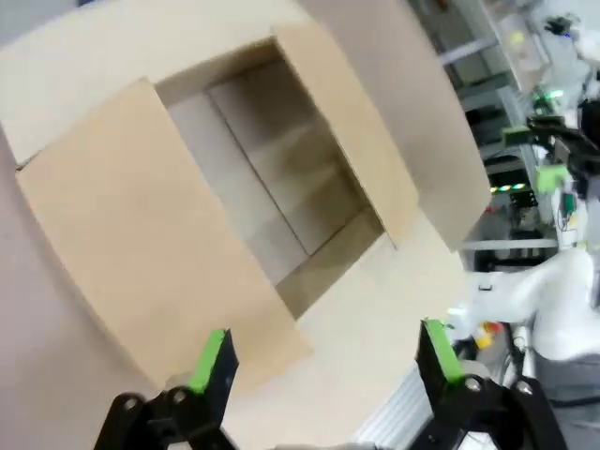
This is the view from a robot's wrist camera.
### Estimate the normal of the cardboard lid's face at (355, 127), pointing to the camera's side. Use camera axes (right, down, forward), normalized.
x=0.73, y=-0.26, z=-0.64

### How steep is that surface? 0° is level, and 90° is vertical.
20°

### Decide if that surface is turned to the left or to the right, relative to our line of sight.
To the right

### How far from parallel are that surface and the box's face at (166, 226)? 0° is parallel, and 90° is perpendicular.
28°

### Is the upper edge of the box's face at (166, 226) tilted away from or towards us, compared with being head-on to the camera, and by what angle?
0°

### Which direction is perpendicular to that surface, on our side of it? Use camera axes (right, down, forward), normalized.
x=0.42, y=0.00, z=-0.91

